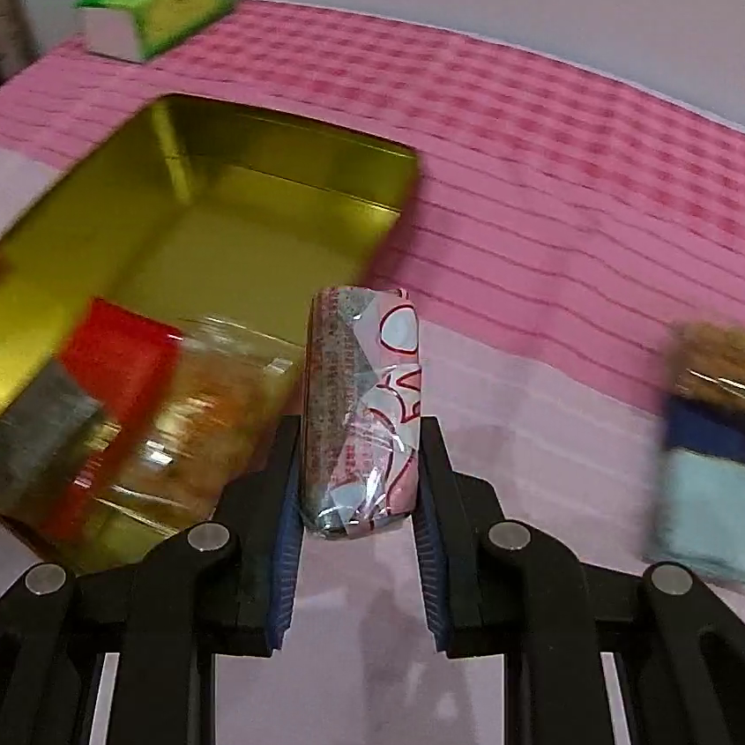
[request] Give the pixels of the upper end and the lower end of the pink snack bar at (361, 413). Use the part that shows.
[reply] (366, 287) and (357, 539)
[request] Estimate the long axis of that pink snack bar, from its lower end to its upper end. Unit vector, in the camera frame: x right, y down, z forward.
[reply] (0.03, -0.94, 0.33)
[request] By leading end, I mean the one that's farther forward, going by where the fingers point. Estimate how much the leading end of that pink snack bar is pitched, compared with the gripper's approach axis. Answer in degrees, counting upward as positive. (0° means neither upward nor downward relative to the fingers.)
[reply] 48
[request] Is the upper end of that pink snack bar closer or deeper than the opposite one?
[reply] deeper
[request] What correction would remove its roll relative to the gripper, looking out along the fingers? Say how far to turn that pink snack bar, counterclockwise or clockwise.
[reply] turn it 3° CCW
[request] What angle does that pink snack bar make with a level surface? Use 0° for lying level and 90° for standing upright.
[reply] 10°
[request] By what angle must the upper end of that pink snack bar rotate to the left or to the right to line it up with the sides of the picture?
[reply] turn it 2° left
